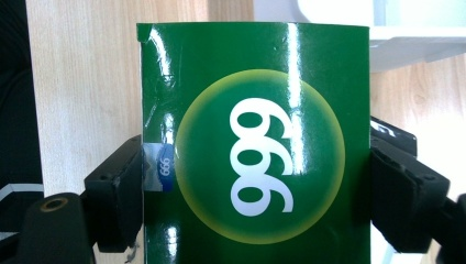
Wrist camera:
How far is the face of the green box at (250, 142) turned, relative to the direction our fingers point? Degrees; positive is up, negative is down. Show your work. Normal (right, down, forward): (0.03, 0.04, -1.00)
Fingers: (-0.01, -0.31, 0.95)
Result: 16
